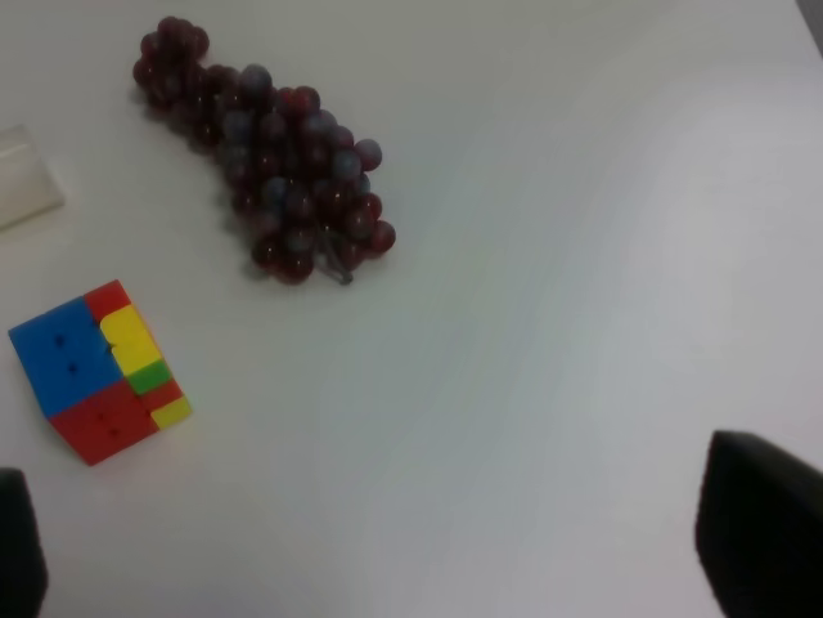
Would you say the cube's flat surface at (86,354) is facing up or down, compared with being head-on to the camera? Up
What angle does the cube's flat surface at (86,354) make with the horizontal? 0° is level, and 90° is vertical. 8 degrees
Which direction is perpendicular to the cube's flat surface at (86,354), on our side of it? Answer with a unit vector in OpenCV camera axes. [0.06, -0.46, -0.88]
